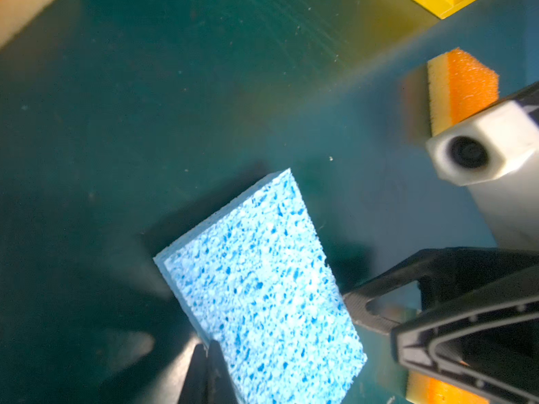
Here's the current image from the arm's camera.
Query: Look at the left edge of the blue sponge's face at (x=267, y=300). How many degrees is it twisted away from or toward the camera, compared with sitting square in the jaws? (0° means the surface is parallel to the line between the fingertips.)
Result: 25 deg toward
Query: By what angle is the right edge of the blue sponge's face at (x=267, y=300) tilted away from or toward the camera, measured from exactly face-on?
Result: 41 deg away
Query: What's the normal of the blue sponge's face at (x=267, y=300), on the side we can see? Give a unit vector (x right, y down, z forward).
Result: [0.65, -0.11, -0.75]
